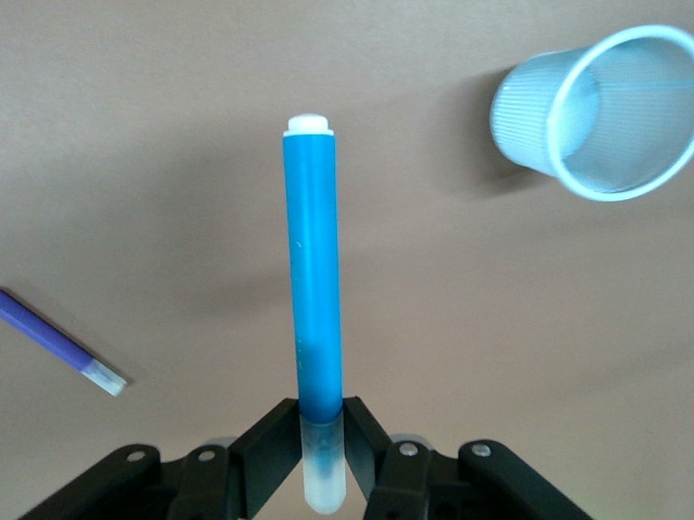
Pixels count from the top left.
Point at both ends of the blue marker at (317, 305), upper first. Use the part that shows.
(308, 114) and (326, 514)
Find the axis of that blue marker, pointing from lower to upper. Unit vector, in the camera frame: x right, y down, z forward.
(-0.03, -0.98, -0.20)
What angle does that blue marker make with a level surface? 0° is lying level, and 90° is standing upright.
11 degrees
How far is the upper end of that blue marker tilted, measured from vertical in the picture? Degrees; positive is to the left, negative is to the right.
3
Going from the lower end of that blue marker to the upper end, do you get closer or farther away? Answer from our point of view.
closer
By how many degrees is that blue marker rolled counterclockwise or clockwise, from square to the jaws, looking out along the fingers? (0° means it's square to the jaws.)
CCW by 1 degree
